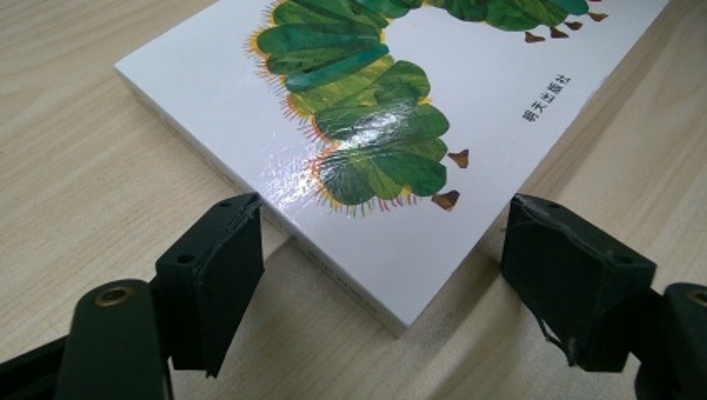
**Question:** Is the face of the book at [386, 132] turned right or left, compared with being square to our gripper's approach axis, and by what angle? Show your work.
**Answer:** Normal (right, down, forward): x=0.01, y=-0.46, z=-0.89
Fingers: x=0.00, y=-0.30, z=0.95
Result: right by 1 degree

